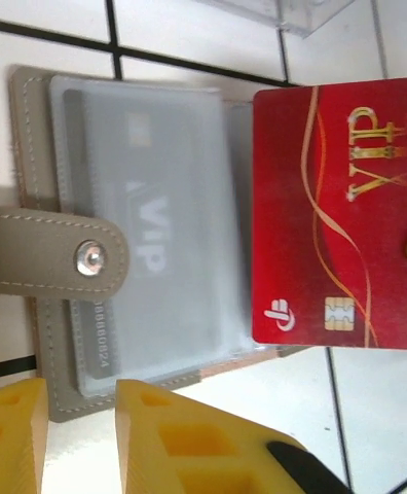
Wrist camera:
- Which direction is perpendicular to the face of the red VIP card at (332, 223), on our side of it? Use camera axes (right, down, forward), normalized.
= x=-0.03, y=0.04, z=-1.00
